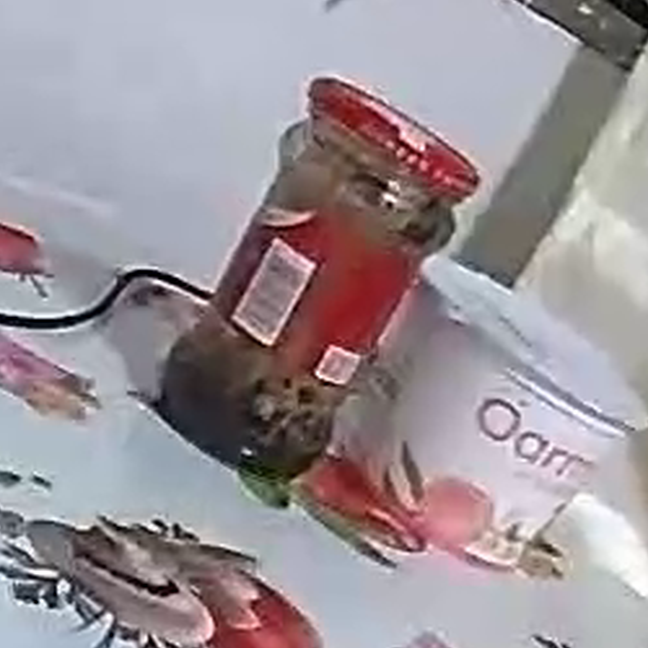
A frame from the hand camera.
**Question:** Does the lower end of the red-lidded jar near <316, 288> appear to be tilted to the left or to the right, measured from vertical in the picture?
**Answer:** To the left

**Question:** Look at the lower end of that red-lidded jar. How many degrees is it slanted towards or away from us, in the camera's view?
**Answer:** 13° away from us

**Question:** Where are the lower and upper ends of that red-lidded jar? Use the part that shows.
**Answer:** <214, 455> and <413, 120>

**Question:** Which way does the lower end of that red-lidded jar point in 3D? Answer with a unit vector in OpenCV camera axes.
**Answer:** (-0.53, 0.82, 0.23)

